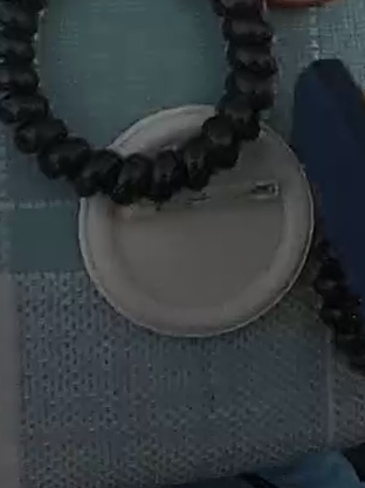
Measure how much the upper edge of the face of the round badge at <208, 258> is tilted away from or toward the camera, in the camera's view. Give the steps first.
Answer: Normal (right, down, forward): [0.24, 0.07, -0.97]
Result: Toward by 5°
